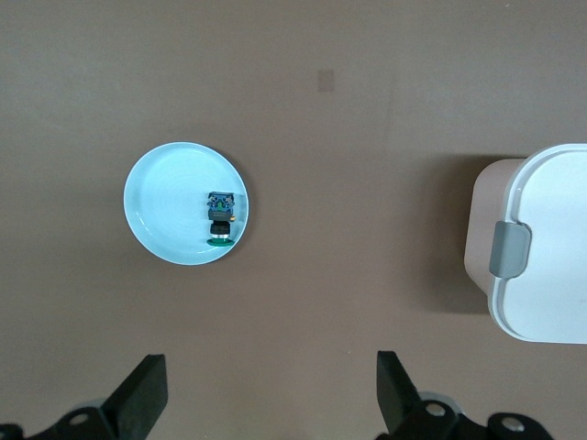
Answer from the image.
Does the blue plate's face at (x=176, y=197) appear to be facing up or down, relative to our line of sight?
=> Down
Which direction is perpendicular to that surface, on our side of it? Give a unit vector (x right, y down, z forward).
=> x=0.01, y=0.21, z=-0.98
